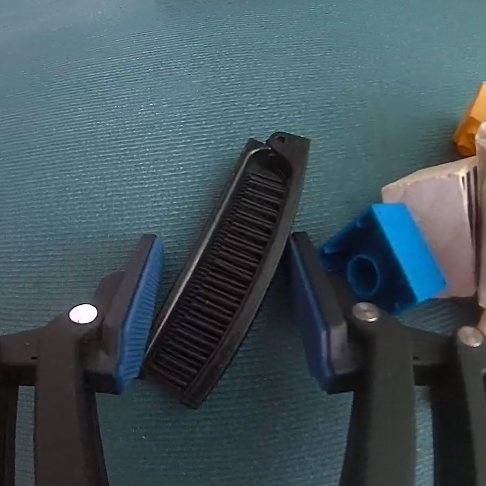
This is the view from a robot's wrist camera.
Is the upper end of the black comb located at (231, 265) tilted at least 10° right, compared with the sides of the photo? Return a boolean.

True

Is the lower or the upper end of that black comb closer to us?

Lower.

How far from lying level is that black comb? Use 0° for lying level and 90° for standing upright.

1°.

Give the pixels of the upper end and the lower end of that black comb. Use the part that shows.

(291, 132) and (165, 395)

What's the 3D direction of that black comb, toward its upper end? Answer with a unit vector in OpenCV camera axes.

(0.40, -0.86, 0.32)

